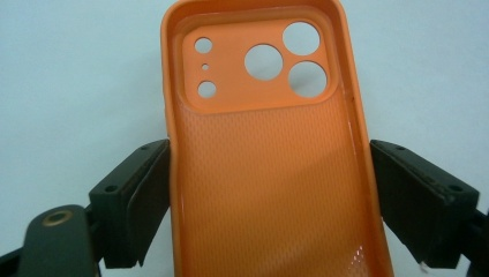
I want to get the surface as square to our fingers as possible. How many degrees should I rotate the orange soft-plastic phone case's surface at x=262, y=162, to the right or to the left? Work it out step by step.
Normal (right, down, forward): (-0.03, -0.17, -0.98)
Fingers: (0.00, -0.30, 0.95)
Result: turn it right by 2 degrees
